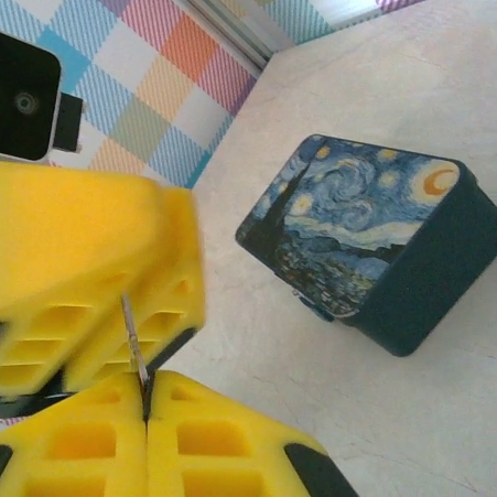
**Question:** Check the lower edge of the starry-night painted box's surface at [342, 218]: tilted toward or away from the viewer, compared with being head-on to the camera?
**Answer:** toward

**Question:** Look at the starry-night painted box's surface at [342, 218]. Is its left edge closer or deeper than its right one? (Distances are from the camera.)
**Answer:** deeper

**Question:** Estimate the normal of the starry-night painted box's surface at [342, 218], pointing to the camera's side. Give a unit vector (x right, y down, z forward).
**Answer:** [-0.67, -0.47, -0.58]

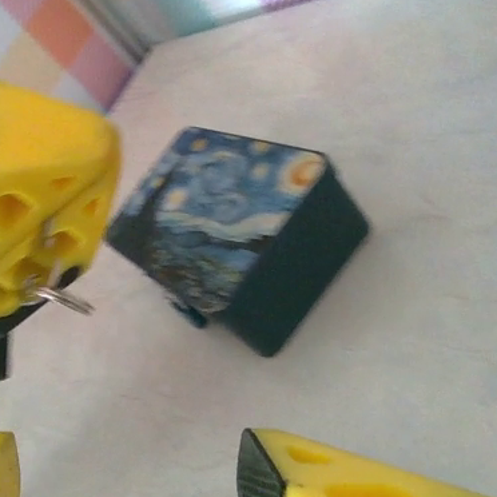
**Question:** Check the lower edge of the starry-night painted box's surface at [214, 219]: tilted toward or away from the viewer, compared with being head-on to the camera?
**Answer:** toward

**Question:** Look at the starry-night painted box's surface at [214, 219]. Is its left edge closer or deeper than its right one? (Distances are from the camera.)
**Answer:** deeper

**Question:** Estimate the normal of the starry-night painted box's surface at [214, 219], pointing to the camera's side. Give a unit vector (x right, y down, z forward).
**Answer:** [-0.52, -0.52, -0.68]

